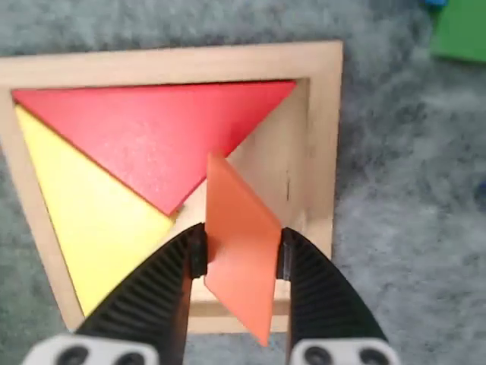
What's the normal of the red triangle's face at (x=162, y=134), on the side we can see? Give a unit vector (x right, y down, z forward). x=-0.07, y=0.39, z=-0.92
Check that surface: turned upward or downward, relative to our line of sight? downward
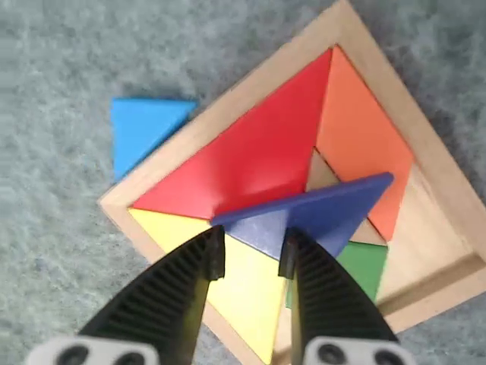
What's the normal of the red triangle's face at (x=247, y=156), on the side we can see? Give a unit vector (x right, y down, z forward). x=-0.14, y=0.30, z=-0.94
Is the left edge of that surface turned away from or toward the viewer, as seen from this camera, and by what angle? 7 deg away from the viewer
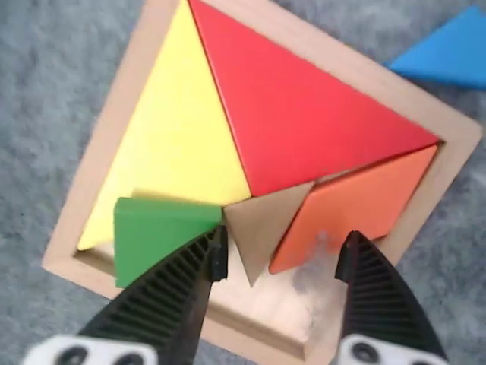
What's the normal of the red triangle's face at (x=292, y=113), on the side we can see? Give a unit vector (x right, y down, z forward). x=-0.01, y=0.22, z=-0.97
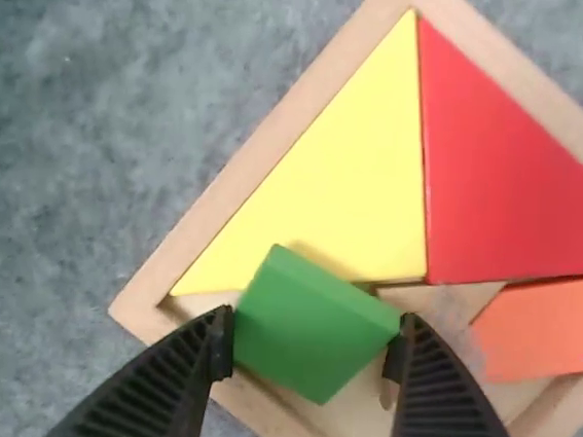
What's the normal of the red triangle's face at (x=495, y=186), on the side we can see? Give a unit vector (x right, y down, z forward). x=0.10, y=0.05, z=-0.99
